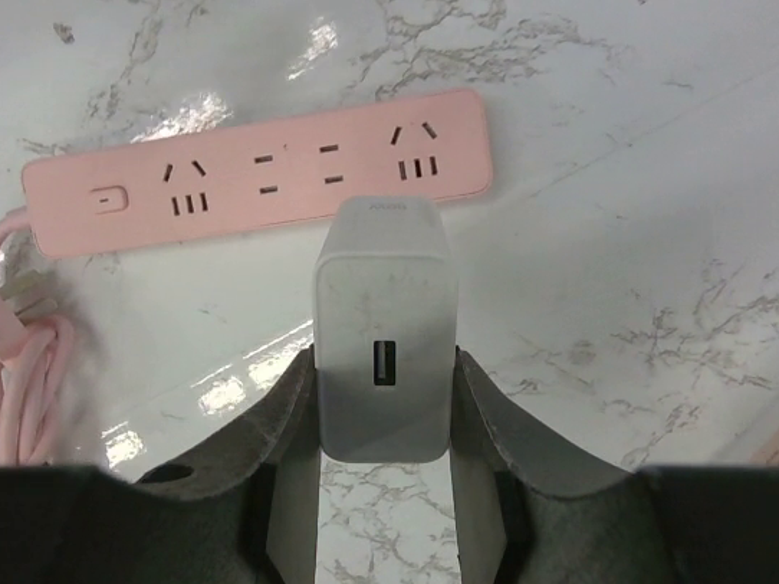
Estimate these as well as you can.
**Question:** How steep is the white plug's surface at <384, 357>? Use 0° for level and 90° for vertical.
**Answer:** 11°

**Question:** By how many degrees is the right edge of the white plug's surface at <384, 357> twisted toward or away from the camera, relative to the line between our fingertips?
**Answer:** 0°

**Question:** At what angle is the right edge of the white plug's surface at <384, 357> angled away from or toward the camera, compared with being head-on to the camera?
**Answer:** 0°

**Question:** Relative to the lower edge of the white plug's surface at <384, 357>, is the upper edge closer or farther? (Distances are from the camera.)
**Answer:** closer

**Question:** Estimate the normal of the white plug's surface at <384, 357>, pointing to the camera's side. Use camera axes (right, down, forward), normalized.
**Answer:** (0.00, 0.40, -0.92)

